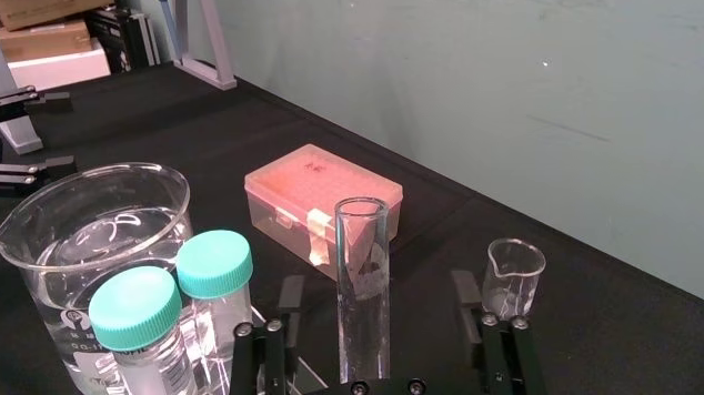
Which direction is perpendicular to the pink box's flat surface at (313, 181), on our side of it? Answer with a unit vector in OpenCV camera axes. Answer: [0.01, -0.80, -0.60]
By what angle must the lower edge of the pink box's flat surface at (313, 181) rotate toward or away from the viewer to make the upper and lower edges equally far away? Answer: Turn it 55° away from the viewer.
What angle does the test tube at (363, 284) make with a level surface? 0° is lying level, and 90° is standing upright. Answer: 77°.
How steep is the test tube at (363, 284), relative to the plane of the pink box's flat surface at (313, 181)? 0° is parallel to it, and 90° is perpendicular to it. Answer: 77°.
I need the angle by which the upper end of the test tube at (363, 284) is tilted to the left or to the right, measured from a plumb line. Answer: 2° to the left.
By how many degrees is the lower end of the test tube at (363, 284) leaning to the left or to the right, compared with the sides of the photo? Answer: 1° to the right.
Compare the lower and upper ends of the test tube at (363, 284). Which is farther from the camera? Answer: The lower end.
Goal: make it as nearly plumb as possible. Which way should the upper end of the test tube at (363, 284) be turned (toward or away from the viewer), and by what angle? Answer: Turn it 13° toward the viewer.
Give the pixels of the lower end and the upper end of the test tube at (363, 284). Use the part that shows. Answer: (364, 383) and (361, 197)
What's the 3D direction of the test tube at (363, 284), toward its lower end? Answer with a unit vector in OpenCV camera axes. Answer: [0.02, 0.92, 0.40]
